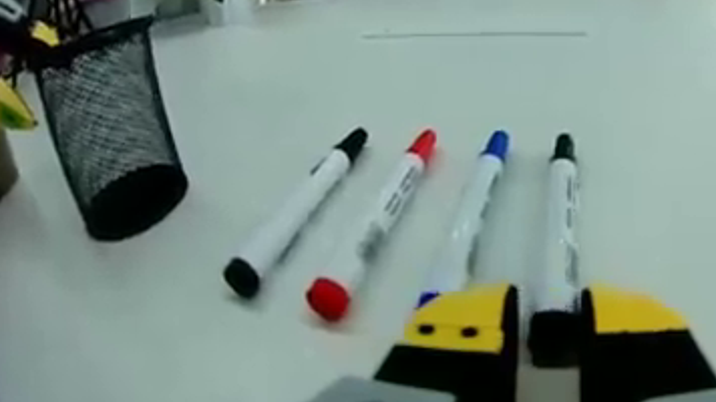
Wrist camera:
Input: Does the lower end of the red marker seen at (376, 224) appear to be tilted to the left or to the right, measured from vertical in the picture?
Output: Left
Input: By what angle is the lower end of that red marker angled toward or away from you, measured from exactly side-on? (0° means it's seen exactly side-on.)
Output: 48° toward
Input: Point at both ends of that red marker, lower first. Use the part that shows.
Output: (319, 315) and (437, 133)
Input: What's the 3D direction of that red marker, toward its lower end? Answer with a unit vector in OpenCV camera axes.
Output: [-0.44, 0.56, -0.70]
